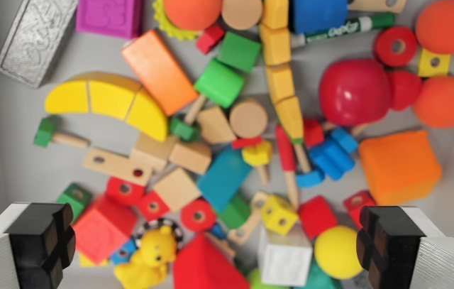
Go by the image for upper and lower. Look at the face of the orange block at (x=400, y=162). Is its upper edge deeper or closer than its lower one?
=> Deeper
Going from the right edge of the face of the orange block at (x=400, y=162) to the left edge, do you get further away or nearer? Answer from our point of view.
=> Nearer
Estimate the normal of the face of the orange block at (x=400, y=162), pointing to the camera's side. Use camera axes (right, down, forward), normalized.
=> x=0.07, y=-0.30, z=-0.95
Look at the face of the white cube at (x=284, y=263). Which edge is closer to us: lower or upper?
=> Upper
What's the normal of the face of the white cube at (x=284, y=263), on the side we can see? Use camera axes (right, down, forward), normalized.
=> x=0.03, y=0.31, z=-0.95
